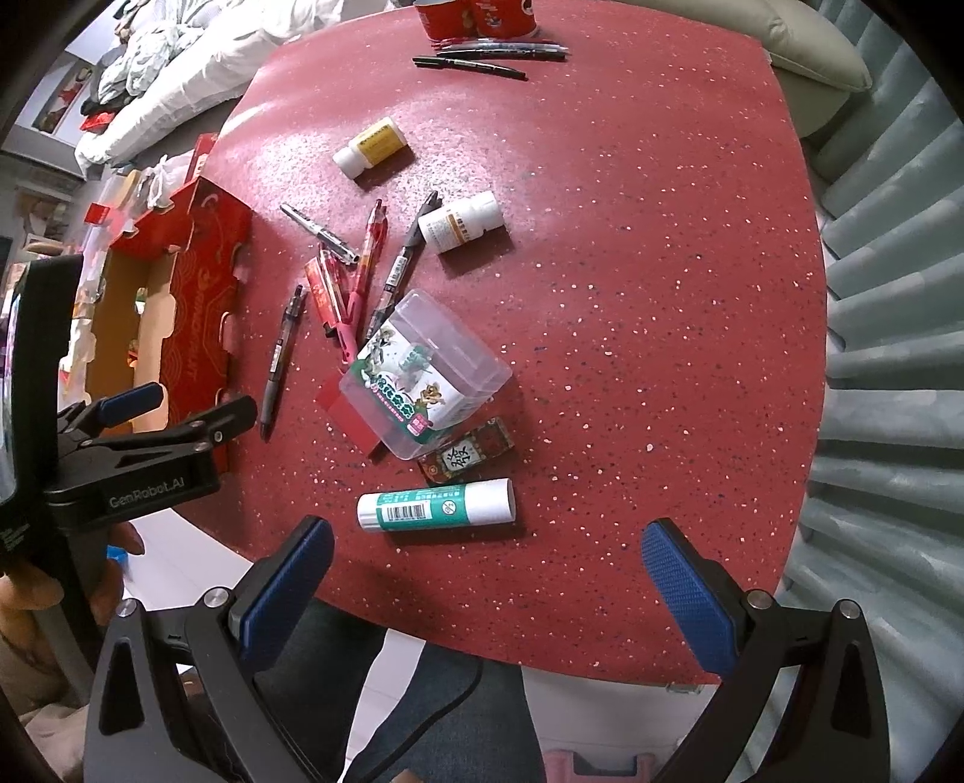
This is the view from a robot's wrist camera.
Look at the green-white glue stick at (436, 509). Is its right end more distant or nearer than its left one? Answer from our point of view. nearer
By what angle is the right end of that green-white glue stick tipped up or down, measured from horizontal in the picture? 5° up
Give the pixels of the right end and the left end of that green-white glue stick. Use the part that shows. (516, 501) and (356, 515)
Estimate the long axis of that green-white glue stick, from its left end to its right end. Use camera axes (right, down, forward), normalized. [0.97, -0.17, -0.18]
